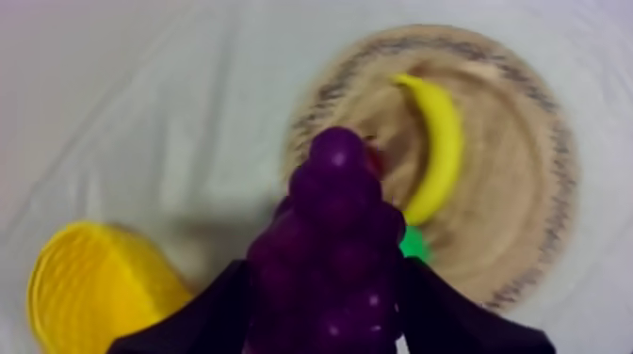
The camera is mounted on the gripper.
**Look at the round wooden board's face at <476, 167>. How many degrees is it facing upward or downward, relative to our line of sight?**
upward by 6 degrees

